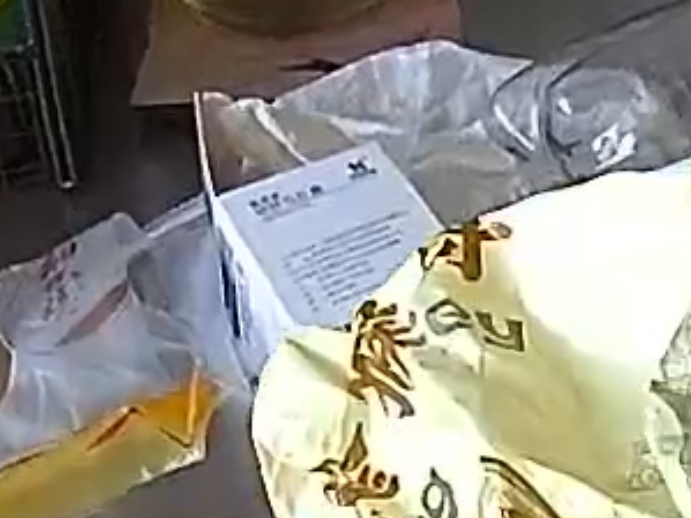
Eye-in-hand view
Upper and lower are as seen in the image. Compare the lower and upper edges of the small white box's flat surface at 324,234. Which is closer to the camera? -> lower
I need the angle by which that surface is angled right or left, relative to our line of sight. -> left by 4 deg
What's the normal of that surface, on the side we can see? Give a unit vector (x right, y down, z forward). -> (-0.04, -0.71, -0.70)
